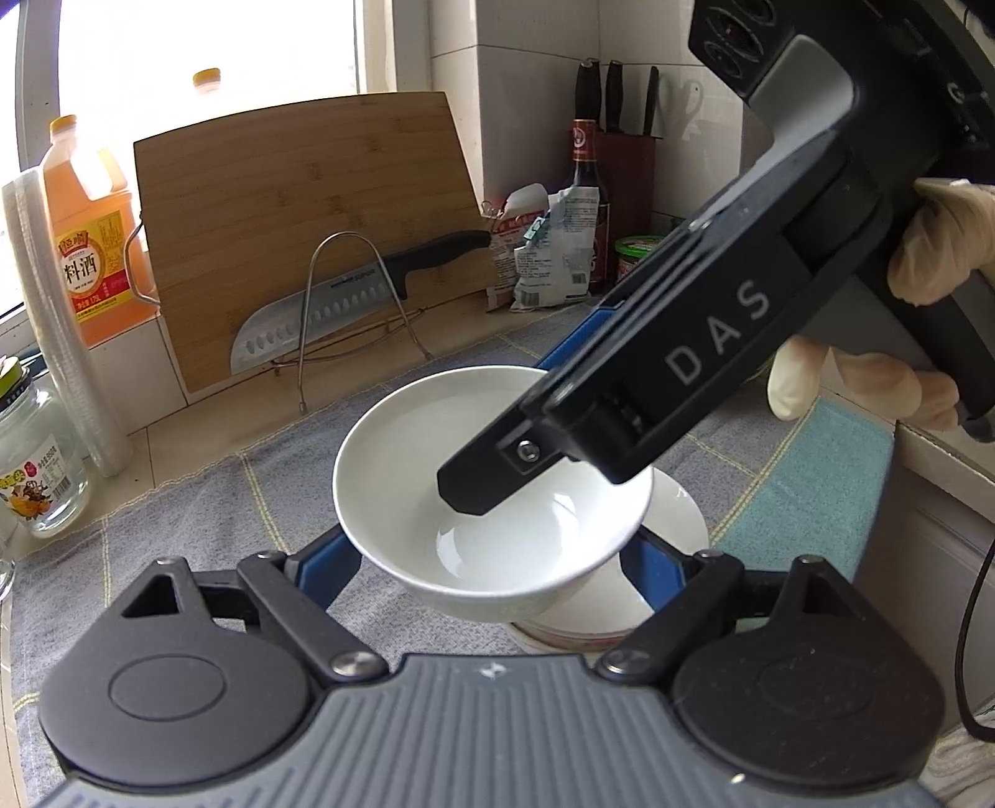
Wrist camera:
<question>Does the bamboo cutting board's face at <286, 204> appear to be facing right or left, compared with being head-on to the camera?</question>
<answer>Right</answer>
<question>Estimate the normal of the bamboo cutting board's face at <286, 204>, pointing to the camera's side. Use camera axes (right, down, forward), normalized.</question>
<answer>(0.59, 0.06, -0.81)</answer>
